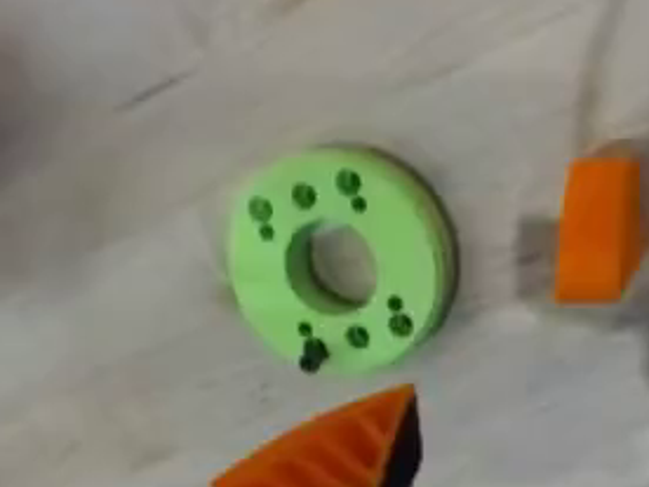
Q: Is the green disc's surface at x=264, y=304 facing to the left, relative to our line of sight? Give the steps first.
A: Normal (right, down, forward): [-0.42, 0.16, -0.89]
Result: Yes.
